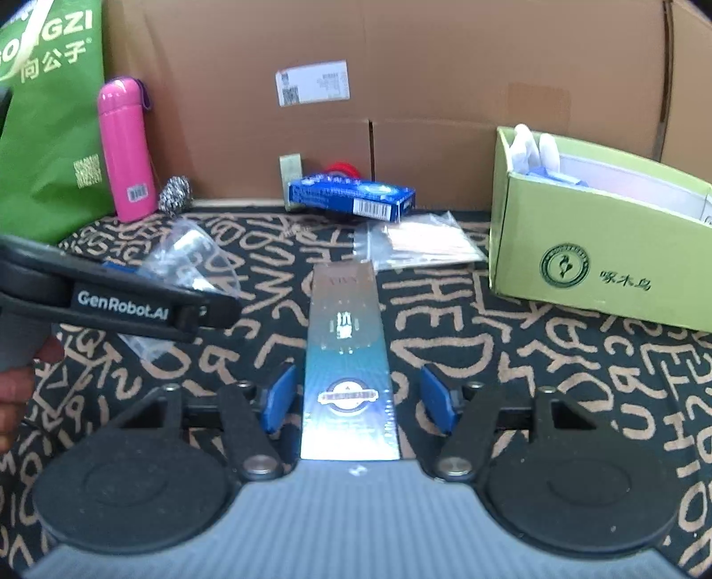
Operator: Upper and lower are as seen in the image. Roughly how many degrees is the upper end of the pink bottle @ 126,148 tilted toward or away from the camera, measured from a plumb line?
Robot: away by 7 deg
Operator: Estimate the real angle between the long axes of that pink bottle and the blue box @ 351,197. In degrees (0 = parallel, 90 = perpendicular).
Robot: 83 deg
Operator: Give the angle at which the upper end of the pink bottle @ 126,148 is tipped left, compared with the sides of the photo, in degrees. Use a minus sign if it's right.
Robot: 7
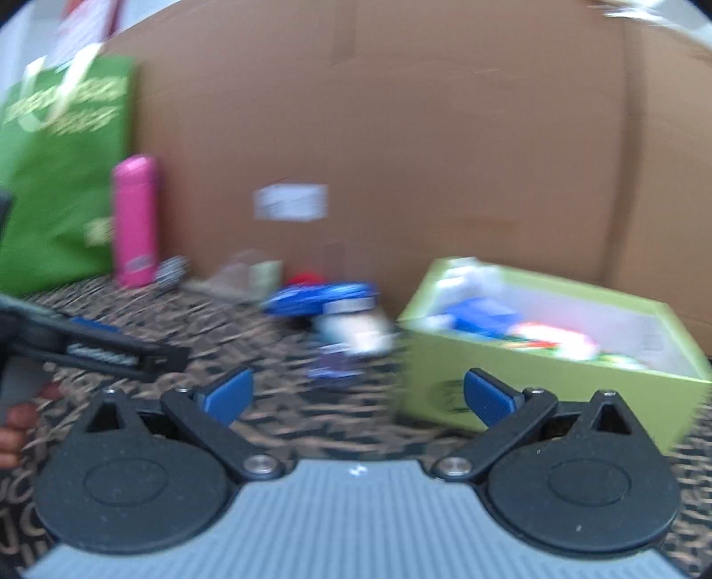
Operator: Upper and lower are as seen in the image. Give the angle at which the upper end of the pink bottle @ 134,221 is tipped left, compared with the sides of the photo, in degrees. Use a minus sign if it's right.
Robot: -2
